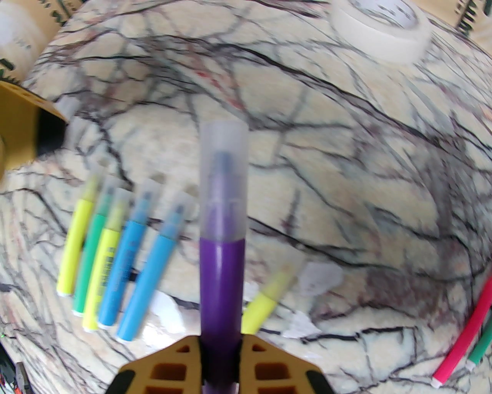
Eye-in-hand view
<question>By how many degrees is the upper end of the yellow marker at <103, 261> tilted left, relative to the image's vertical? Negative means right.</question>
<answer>-16</answer>
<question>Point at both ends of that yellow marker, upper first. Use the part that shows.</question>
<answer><126, 190> and <86, 331></answer>
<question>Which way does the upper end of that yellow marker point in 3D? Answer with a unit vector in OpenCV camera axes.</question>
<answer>x=0.29, y=-0.94, z=0.21</answer>
